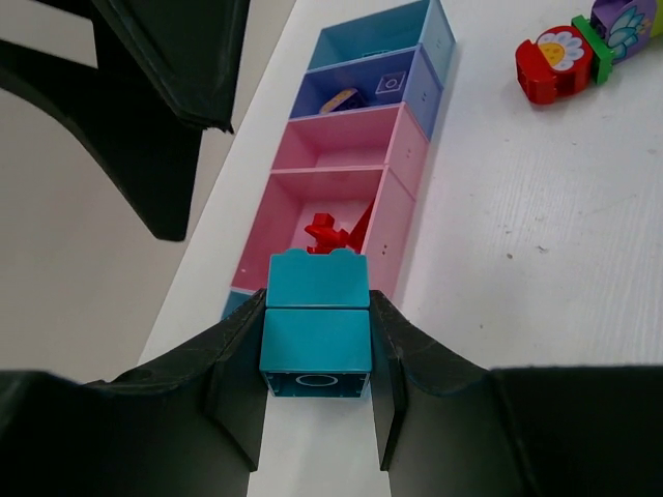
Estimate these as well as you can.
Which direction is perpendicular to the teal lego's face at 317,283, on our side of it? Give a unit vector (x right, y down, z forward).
x=0.01, y=-0.53, z=-0.85
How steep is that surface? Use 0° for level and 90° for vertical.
34°
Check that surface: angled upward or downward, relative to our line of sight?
Up
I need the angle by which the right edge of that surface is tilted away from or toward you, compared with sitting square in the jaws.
1° away
